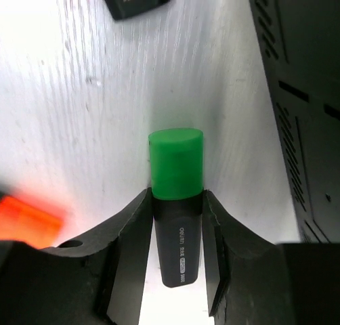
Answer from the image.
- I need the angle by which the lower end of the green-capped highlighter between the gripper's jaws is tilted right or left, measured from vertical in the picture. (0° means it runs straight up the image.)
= 0°.
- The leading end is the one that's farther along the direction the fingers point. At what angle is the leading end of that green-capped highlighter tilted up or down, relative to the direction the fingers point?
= Up by 65°.
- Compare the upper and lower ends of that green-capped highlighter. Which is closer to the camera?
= Upper.
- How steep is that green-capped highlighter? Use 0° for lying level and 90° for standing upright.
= 3°.
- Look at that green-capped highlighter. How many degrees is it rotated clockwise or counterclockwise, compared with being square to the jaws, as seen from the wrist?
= Clockwise by 1°.
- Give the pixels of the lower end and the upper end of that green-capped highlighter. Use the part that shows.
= 177,286 and 177,128
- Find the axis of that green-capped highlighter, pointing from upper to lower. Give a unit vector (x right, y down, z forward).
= [0.01, 0.90, 0.43]
